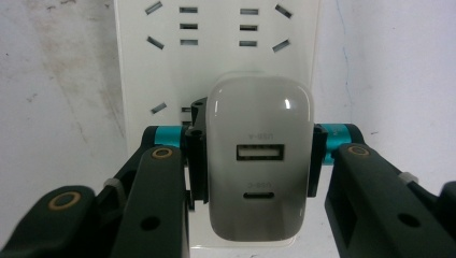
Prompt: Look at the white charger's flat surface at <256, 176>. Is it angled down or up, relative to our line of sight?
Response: down

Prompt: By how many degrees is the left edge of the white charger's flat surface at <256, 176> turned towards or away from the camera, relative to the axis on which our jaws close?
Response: away from the camera by 1 degree

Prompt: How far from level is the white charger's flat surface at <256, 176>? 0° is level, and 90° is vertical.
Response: 2 degrees

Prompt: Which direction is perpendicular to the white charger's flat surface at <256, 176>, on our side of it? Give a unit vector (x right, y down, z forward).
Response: (-0.01, 0.23, -0.97)

